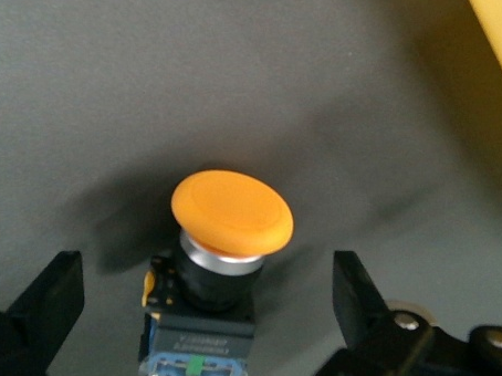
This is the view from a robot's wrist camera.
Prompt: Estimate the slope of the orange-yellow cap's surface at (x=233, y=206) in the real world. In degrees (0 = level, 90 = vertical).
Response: 72 deg.

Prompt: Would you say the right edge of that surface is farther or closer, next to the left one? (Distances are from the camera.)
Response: Farther.

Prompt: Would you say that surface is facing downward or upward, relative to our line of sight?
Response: Upward.

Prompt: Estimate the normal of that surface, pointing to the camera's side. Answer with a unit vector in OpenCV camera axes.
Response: [0.16, -0.69, -0.70]

